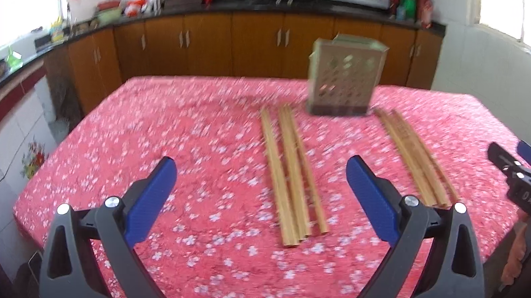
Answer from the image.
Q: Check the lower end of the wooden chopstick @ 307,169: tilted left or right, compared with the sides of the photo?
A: right
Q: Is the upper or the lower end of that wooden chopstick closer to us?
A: lower
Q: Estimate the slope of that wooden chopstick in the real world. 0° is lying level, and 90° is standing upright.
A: 1°
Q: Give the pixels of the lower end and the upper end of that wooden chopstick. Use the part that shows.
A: 325,233 and 287,104
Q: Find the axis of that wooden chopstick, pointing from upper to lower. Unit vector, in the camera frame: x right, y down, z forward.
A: (0.07, 0.66, -0.75)
